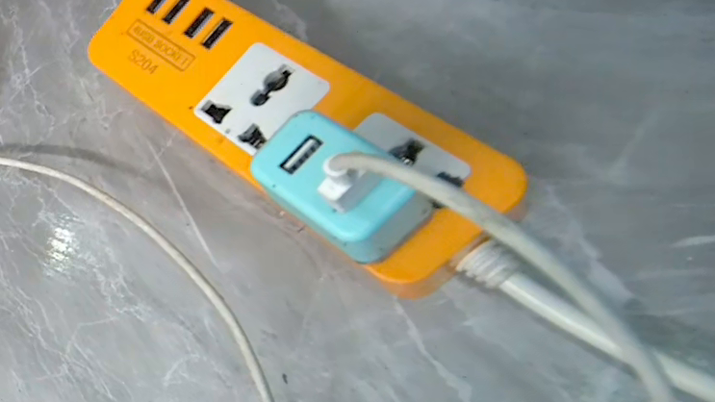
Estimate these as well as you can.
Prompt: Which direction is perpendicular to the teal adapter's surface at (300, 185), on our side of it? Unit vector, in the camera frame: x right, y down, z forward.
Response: [-0.15, -0.23, -0.96]

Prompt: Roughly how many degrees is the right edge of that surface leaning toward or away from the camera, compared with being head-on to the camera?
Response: 12° toward the camera

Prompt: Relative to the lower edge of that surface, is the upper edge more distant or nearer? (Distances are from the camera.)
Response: more distant

